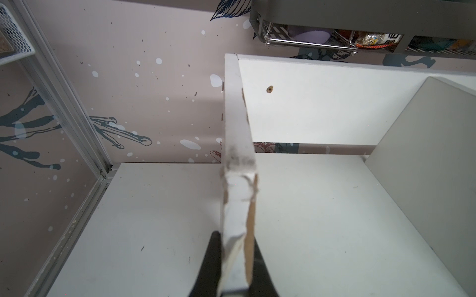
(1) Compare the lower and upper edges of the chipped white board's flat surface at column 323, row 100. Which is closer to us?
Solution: upper
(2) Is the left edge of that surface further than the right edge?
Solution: no
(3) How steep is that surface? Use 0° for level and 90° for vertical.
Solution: 89 deg
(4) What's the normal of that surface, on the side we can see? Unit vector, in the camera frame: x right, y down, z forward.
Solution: (0.07, 0.66, -0.75)
